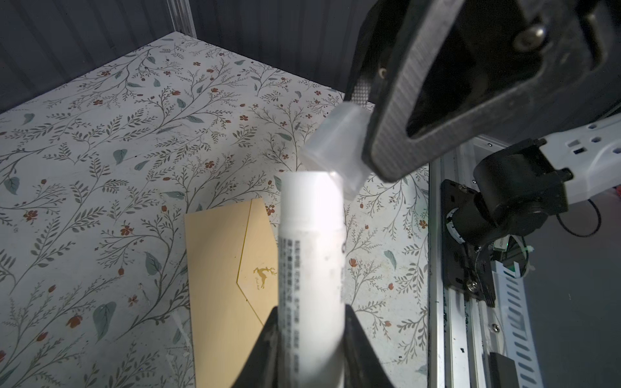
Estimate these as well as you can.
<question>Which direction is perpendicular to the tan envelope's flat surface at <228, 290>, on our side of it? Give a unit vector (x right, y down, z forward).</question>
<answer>[0.15, -0.58, -0.80]</answer>
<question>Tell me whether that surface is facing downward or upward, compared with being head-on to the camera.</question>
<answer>up</answer>
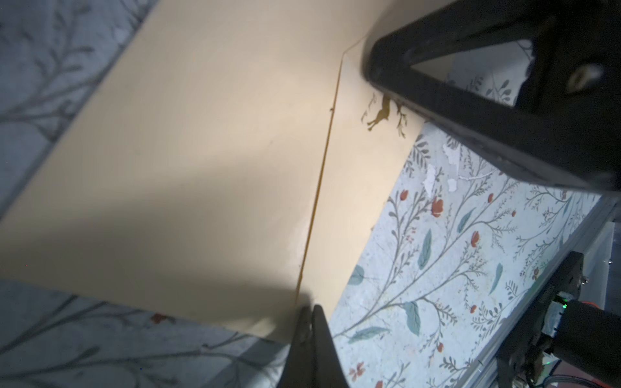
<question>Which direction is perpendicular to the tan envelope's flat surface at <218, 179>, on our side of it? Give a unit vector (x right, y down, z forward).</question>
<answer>[0.46, 0.15, -0.88]</answer>
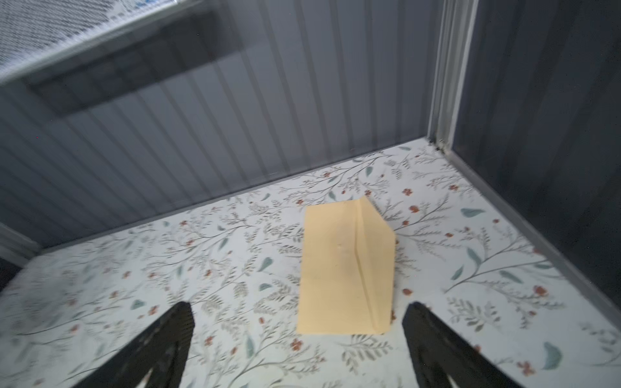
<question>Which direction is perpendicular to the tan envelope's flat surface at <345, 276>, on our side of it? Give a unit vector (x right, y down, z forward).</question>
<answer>[-0.23, -0.69, -0.69]</answer>
